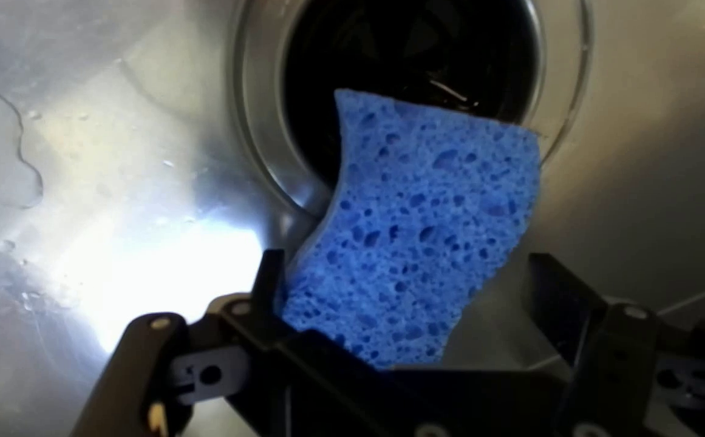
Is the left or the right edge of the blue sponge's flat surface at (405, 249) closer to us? left
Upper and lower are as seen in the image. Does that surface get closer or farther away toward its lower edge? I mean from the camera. farther away
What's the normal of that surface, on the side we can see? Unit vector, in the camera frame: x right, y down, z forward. (0.12, 0.21, -0.97)
